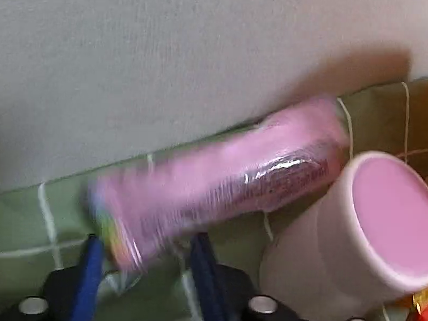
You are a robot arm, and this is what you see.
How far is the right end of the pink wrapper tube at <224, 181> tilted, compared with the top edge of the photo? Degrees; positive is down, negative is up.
-22
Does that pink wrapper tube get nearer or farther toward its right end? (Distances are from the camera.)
Farther.
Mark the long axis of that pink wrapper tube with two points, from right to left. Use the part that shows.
<347, 129> and <98, 229>
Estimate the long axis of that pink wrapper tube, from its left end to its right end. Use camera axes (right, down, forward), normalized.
(0.92, -0.36, 0.12)
